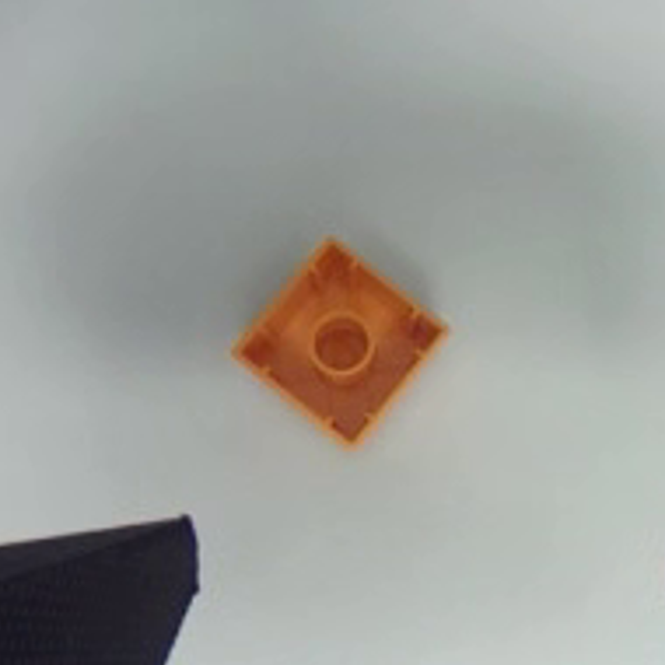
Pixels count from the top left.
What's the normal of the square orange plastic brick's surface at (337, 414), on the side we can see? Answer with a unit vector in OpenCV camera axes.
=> [-0.13, -0.20, -0.97]
